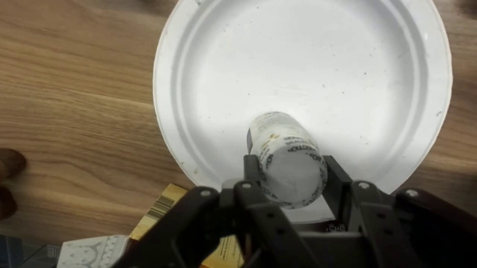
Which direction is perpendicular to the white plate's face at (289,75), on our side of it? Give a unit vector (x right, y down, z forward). [-0.11, 0.24, -0.96]
